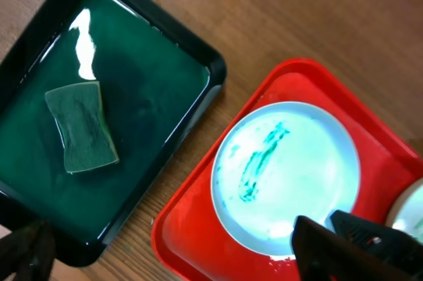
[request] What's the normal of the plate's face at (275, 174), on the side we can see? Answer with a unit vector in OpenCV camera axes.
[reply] [0.23, 0.08, -0.97]
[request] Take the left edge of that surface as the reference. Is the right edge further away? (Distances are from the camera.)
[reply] Yes.
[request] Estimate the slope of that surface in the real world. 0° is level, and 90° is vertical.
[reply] 2 degrees.
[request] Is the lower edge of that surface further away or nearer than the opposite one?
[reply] Further away.
